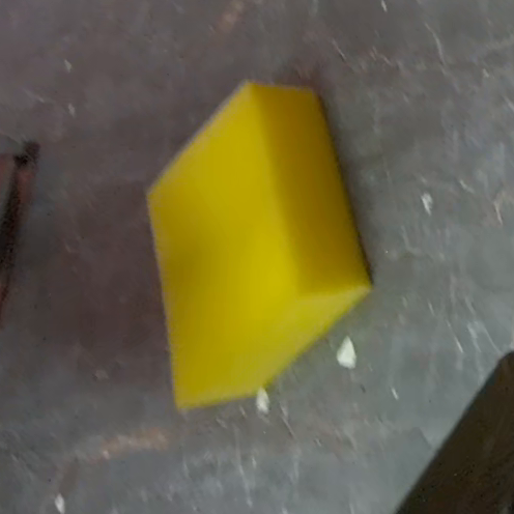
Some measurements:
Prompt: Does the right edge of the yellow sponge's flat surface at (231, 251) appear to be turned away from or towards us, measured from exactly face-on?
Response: towards

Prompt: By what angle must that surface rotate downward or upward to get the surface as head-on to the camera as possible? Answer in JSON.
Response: {"turn": "down", "degrees": 3}

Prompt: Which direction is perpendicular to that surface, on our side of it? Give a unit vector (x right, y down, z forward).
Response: (-0.84, -0.02, -0.54)

